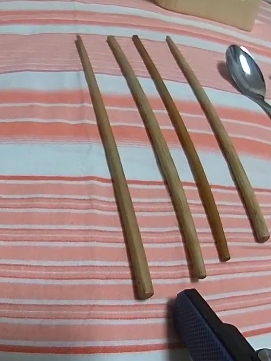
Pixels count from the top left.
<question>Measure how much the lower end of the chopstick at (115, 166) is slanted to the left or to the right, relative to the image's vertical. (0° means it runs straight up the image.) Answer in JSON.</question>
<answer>{"direction": "right", "degrees": 14}</answer>
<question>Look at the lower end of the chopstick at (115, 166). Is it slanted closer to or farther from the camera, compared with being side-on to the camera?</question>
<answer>Closer</answer>
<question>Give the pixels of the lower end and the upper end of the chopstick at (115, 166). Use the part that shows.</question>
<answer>(144, 299) and (76, 36)</answer>
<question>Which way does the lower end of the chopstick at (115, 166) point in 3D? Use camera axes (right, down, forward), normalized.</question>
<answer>[0.22, 0.76, -0.61]</answer>
